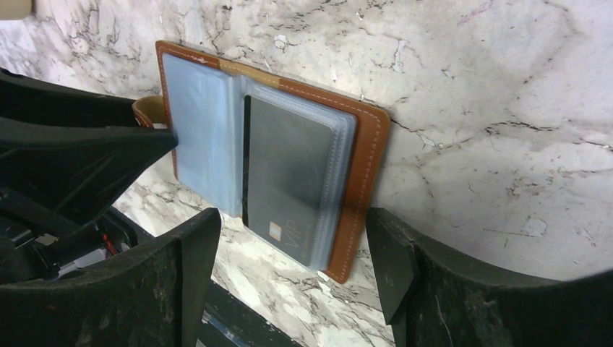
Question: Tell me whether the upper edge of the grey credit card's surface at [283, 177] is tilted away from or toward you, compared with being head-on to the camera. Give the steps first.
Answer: Normal (right, down, forward): (-0.58, 0.34, -0.74)
Result: toward

